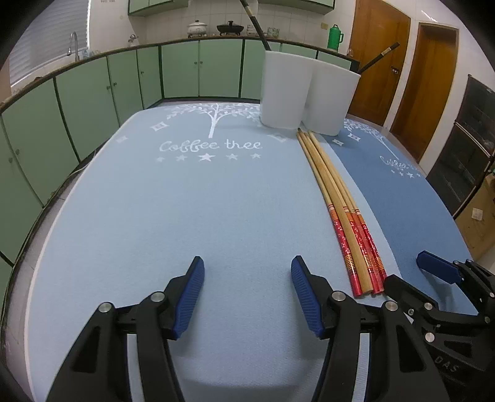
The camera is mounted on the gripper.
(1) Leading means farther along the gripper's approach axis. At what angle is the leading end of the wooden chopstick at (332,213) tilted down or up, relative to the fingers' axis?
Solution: 35° up
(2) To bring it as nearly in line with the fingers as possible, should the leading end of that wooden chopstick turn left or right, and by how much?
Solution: Turn it 2° right
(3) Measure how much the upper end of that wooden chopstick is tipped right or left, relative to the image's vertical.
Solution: 21° left
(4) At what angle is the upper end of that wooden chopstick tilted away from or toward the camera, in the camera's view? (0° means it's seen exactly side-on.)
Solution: 42° away
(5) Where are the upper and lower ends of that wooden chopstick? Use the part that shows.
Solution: (296,133) and (358,296)
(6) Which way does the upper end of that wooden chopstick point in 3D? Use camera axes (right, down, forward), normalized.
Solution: [-0.03, -0.73, 0.68]
